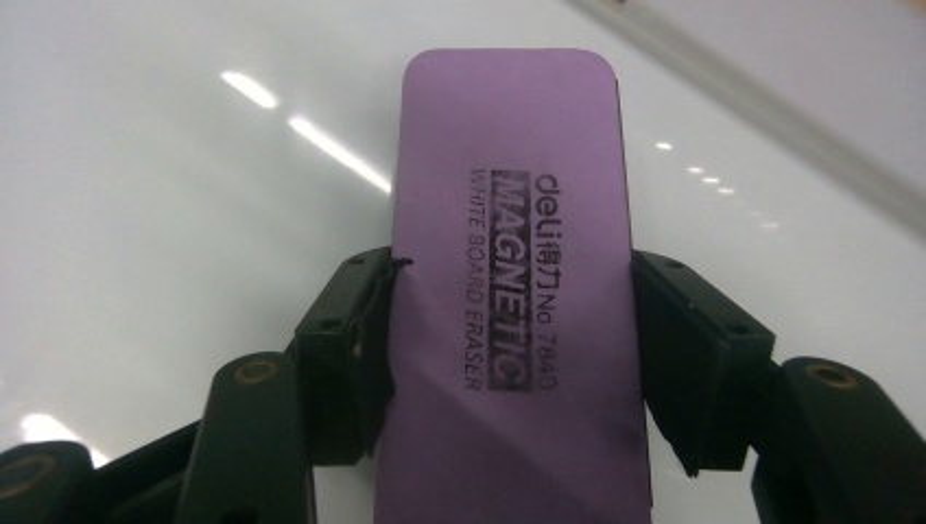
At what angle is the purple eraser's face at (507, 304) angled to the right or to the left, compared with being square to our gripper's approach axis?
Left by 3°
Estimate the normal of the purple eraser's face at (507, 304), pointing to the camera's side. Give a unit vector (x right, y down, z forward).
[-0.03, -0.22, -0.97]
